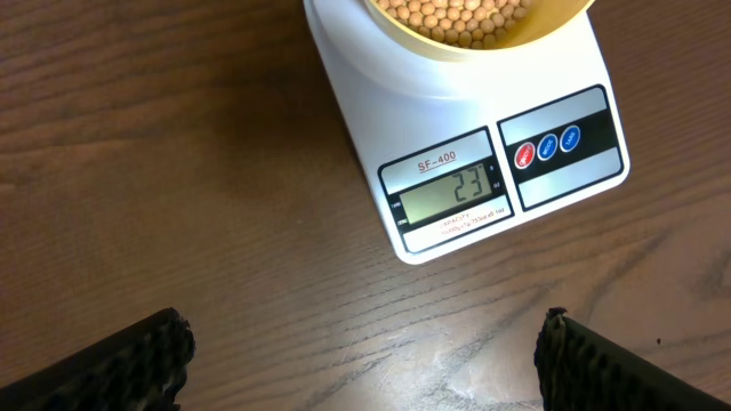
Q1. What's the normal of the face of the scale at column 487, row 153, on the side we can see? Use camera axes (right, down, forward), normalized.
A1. x=0.08, y=0.12, z=-0.99

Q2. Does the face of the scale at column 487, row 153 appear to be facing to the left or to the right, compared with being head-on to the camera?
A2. Right

